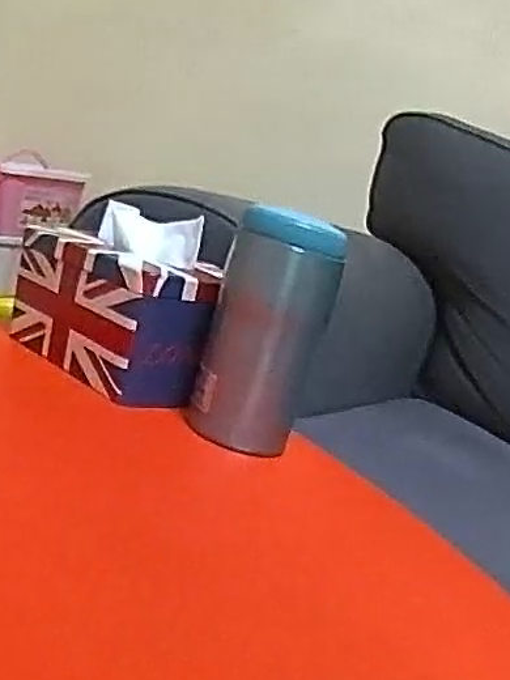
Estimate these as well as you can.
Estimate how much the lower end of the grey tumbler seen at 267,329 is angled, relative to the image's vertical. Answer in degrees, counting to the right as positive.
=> -16
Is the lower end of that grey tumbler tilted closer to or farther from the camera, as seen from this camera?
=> farther
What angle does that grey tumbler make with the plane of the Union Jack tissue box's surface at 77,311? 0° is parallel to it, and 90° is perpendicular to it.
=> 1°
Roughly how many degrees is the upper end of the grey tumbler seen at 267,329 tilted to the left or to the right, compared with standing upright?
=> 0°
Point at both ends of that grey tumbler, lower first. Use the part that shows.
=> 232,447 and 301,213
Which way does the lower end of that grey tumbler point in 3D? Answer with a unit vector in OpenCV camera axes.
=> x=-0.29, y=0.94, z=0.19
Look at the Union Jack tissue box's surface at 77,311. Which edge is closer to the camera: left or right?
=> right
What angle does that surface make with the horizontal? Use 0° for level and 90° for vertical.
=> 89°
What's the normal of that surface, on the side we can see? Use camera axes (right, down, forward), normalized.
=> x=-0.72, y=-0.07, z=-0.69
